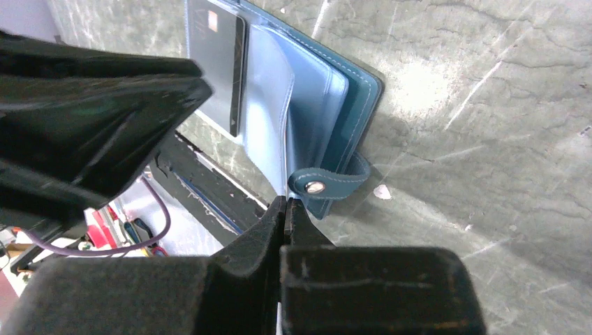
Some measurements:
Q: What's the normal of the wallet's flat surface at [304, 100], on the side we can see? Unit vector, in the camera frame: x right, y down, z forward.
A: [-0.74, 0.29, -0.61]
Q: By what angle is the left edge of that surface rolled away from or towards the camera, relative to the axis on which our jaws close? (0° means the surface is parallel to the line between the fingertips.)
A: 46 degrees away
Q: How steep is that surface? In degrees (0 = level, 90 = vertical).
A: 6 degrees
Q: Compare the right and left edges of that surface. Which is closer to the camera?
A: right
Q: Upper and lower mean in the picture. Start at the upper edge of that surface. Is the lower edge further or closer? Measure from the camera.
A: further
